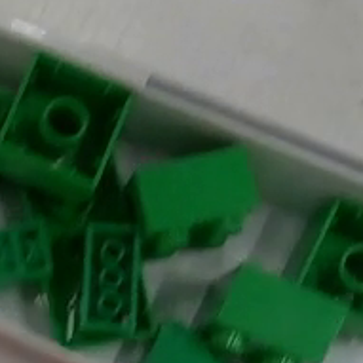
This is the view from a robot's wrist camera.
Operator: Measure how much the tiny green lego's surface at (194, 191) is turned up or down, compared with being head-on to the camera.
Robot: Up by 17°.
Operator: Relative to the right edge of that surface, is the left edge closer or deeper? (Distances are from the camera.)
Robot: Closer.
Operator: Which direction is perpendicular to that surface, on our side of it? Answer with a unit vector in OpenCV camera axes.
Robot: [0.23, -0.29, -0.93]
